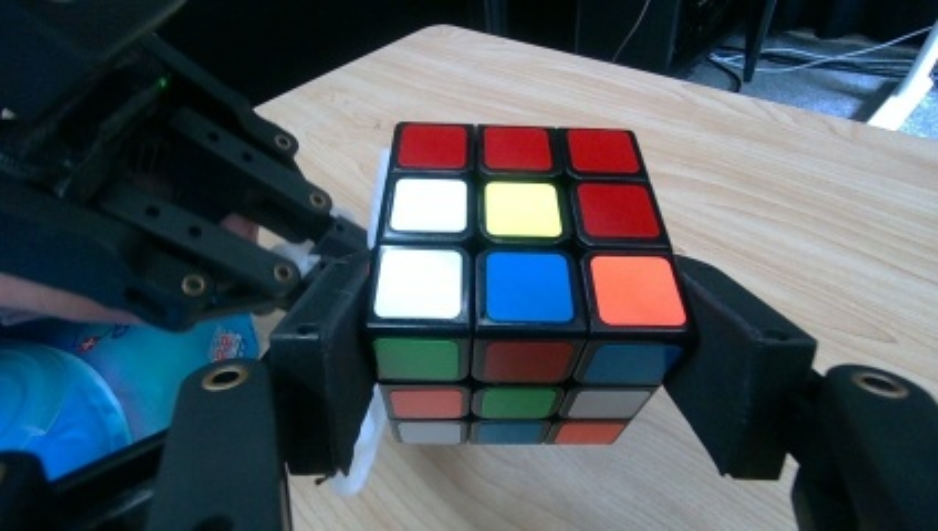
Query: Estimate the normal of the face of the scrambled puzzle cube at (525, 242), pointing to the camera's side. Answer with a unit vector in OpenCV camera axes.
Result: [0.04, -0.58, -0.82]
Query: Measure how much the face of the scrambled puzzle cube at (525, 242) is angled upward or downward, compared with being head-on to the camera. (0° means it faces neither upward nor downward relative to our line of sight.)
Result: Upward by 38°.
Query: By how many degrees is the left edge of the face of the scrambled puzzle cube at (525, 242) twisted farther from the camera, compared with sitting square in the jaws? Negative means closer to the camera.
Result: -2
